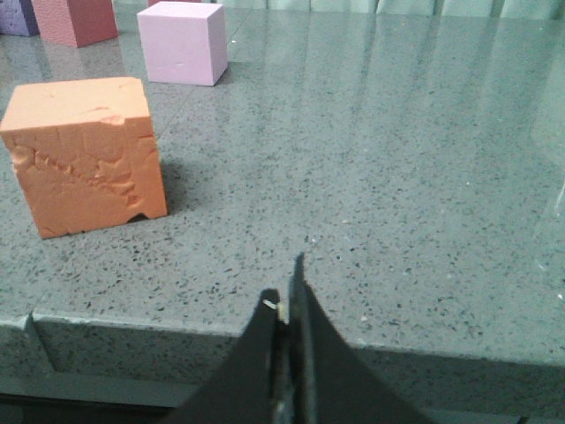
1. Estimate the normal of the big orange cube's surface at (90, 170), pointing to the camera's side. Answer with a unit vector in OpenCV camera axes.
[0.35, 0.54, -0.76]
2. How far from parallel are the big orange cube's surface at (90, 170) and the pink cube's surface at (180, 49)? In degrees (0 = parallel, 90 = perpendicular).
28 deg
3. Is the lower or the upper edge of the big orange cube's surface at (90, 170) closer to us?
upper
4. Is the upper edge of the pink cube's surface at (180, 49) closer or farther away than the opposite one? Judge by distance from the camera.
closer
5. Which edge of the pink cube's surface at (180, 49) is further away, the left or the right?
left
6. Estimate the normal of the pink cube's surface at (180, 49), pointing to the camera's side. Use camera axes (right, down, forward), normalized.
[-0.13, 0.59, -0.79]
